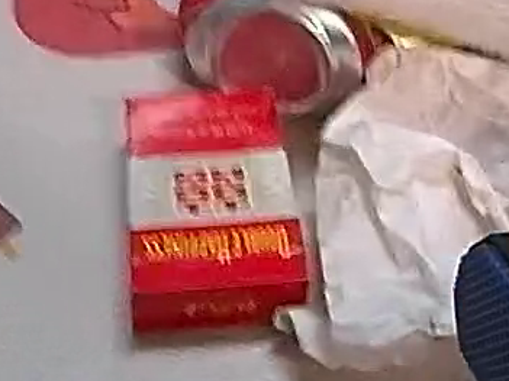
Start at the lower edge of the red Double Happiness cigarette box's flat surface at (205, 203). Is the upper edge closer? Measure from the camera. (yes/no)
no
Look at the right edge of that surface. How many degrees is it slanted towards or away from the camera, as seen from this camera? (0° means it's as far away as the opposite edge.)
1° away
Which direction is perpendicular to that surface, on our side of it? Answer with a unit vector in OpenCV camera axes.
(0.05, -0.64, -0.77)
